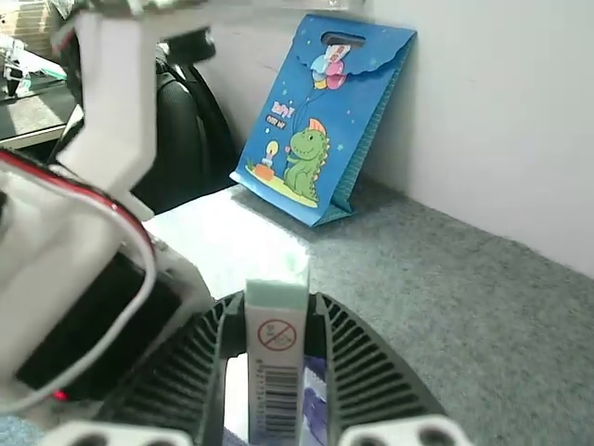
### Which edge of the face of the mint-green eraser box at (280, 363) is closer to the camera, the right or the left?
right

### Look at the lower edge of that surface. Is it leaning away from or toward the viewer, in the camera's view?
away

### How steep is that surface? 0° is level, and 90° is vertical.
81 degrees

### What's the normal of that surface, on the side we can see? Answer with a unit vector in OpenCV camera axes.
x=-0.13, y=0.41, z=-0.90

